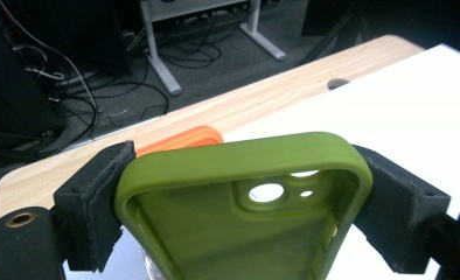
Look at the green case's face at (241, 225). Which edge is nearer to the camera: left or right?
the left edge

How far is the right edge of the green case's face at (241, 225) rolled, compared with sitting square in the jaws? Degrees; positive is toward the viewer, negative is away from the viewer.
-2

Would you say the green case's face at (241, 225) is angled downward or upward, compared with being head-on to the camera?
downward

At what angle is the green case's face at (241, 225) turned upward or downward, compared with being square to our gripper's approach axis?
downward by 19°

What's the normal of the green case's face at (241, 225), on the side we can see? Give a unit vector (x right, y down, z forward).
(0.09, 0.61, -0.79)

